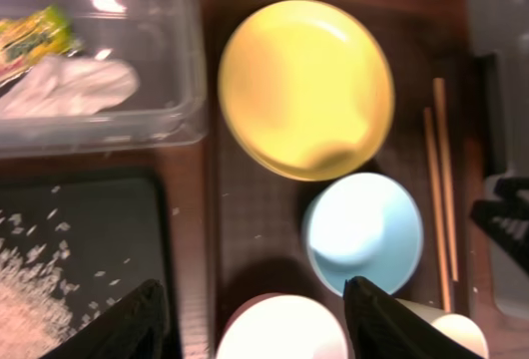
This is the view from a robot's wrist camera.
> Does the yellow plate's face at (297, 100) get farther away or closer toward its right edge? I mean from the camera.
Farther away
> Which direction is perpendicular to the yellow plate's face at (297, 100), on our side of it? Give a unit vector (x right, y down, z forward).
x=0.26, y=-0.04, z=-0.97
